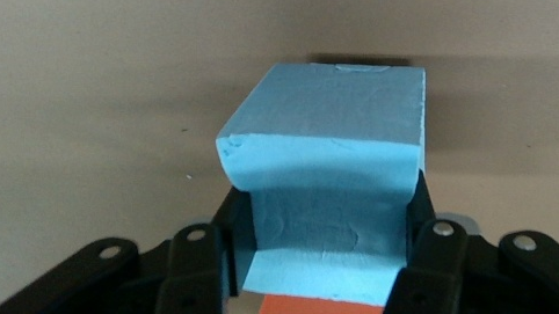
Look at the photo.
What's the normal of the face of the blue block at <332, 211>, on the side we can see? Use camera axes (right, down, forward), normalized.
x=-0.27, y=0.49, z=-0.83
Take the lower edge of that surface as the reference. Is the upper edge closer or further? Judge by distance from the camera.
Closer.
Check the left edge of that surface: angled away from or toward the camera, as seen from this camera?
Away from the camera.
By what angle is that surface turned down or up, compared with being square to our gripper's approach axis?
9 degrees down.
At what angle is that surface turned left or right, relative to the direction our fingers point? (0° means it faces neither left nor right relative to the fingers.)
7 degrees left.
